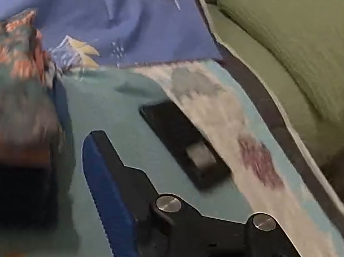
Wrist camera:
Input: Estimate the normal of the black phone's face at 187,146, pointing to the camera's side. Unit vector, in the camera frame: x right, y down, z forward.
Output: (0.40, -0.68, -0.61)
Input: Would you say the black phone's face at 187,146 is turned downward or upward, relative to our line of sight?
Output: upward
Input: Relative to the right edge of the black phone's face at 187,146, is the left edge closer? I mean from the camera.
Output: yes
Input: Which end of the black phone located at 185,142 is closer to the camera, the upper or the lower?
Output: the lower end
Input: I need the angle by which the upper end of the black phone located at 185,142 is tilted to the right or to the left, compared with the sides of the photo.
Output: 36° to the left
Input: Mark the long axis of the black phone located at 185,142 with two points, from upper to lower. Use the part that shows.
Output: 151,97 and 217,188
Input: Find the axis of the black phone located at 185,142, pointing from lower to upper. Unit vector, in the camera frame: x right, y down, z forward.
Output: (-0.55, -0.71, 0.43)
